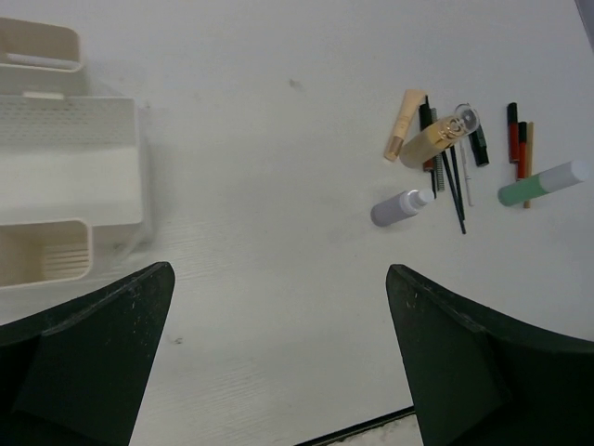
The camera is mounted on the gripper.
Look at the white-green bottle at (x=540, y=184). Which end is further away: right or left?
Left
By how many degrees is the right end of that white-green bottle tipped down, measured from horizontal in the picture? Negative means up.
-20
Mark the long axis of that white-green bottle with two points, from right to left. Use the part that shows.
(x=587, y=167) and (x=499, y=199)
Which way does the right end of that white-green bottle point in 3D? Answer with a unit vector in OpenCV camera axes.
x=0.27, y=-0.23, z=-0.94
